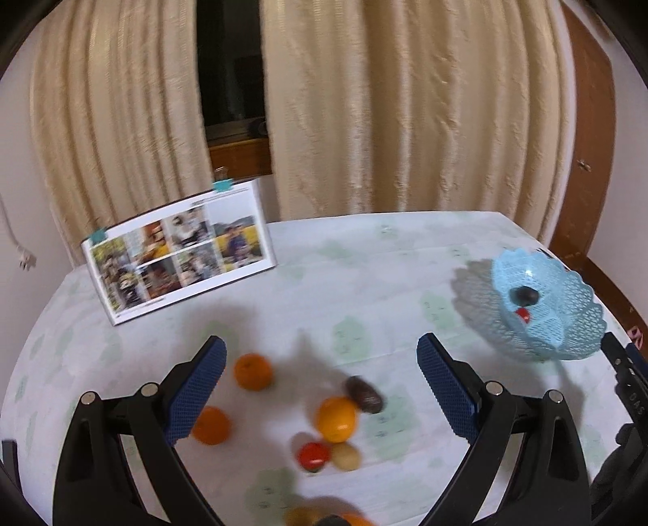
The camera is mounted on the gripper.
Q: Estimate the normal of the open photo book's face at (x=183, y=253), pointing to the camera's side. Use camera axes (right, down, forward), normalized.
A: x=0.46, y=0.21, z=-0.86
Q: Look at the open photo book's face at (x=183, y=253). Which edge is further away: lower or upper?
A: Lower
